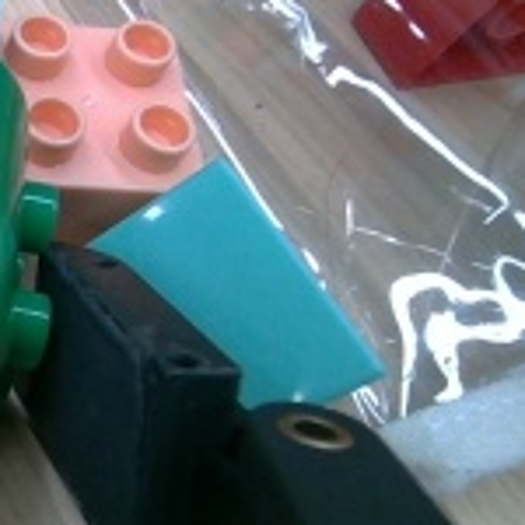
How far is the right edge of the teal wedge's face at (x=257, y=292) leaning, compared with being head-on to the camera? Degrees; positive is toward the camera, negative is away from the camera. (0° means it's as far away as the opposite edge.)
5
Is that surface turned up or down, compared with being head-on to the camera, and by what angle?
up by 3°
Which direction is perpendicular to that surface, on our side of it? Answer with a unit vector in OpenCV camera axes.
(-0.09, -0.09, -0.99)
